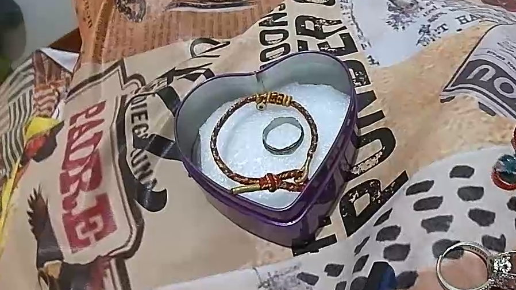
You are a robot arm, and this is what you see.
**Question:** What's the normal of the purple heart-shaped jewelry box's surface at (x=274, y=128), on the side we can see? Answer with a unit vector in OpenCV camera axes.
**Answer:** [-0.21, -0.61, -0.76]

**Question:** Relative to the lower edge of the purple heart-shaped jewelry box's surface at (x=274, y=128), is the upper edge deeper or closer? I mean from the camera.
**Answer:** Deeper

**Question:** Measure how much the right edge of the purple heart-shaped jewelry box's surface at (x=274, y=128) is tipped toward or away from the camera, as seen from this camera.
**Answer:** 13° toward

